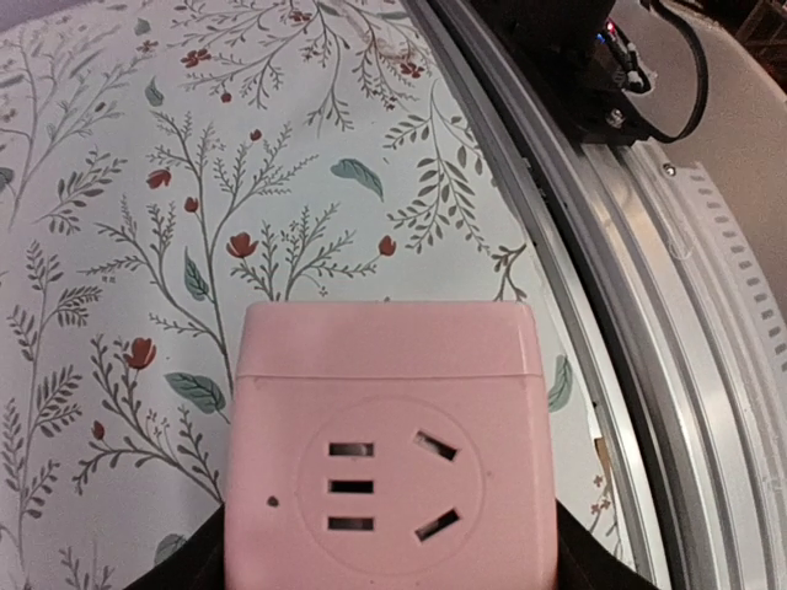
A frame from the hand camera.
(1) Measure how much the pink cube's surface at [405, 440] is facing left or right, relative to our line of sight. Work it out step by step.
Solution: Normal (right, down, forward): [0.01, -0.45, -0.90]
Result: Right by 2°.
